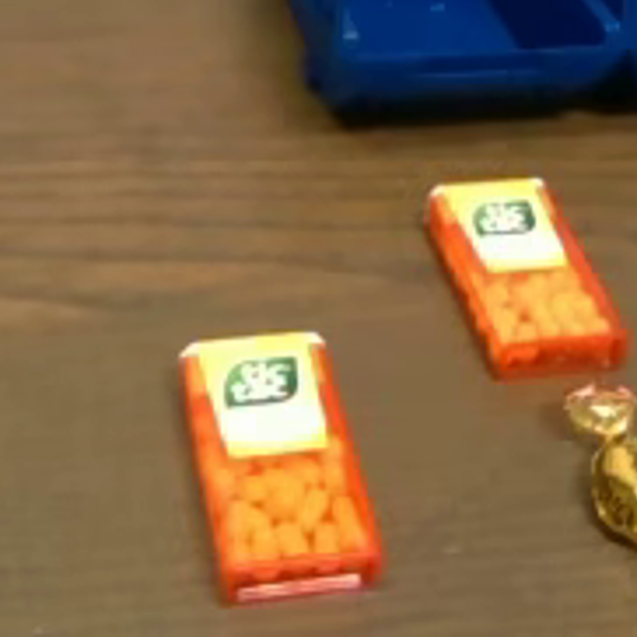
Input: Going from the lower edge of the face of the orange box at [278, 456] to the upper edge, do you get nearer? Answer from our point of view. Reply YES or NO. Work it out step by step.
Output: Normal (right, down, forward): x=0.10, y=-0.63, z=-0.77
Result: NO
